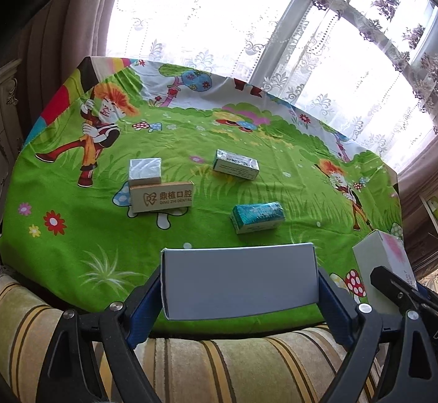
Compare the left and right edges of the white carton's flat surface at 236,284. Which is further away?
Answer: the right edge
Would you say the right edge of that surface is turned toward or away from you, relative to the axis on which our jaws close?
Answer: away from me
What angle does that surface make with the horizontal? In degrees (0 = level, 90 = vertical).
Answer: 21 degrees
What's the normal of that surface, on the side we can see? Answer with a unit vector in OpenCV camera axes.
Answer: (0.07, -0.38, -0.92)
